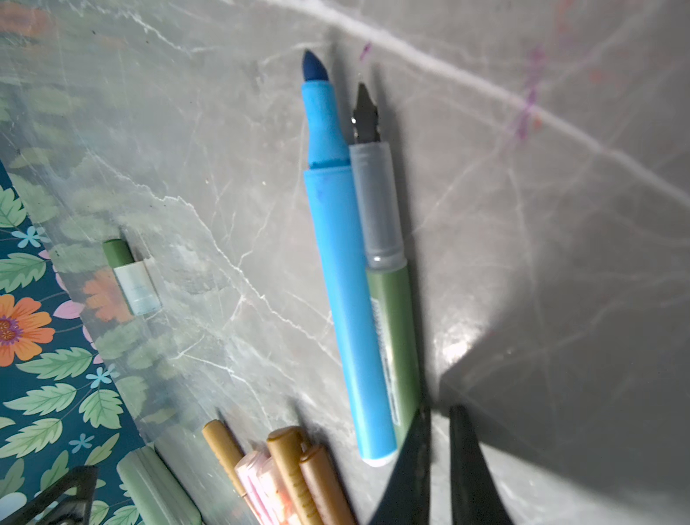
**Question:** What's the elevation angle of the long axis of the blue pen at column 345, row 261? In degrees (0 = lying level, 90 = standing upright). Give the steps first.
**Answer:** Ends: upper column 311, row 50; lower column 380, row 465
Axis, lower to upper (right, down, forward): (-0.17, -0.96, -0.24)
Up: (-0.72, 0.33, -0.61)
Result: 2°

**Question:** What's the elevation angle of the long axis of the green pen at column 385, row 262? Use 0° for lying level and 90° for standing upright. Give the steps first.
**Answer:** Ends: upper column 360, row 83; lower column 412, row 442
Axis, lower to upper (right, down, forward): (-0.18, -0.95, -0.26)
Up: (-0.72, 0.33, -0.61)
Result: 1°

